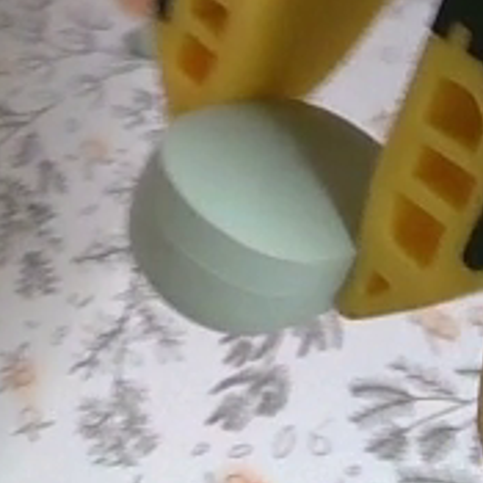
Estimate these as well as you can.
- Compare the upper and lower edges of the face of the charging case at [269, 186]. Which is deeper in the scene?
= The upper edge
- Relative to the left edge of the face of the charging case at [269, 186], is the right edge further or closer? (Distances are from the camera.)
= Further
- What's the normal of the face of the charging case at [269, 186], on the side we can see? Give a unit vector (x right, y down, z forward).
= x=0.35, y=-0.63, z=-0.69
